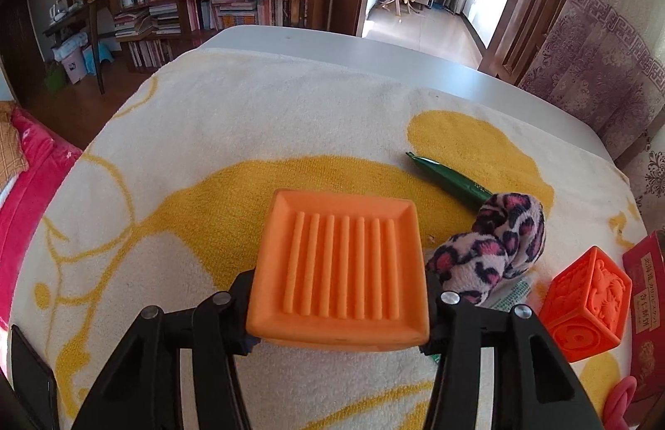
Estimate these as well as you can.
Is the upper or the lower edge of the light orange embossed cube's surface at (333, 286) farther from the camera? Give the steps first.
Normal (right, down, forward): x=0.06, y=-0.54, z=-0.84
Result: upper
